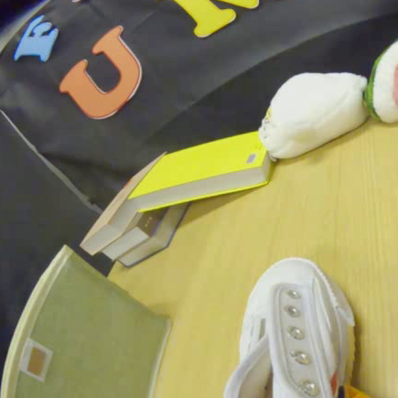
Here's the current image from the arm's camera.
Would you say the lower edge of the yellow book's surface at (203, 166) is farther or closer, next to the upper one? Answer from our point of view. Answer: closer
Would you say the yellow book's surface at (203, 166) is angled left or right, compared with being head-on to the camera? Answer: left
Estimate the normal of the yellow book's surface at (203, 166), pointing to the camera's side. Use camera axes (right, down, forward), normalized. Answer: (-0.43, -0.74, -0.51)
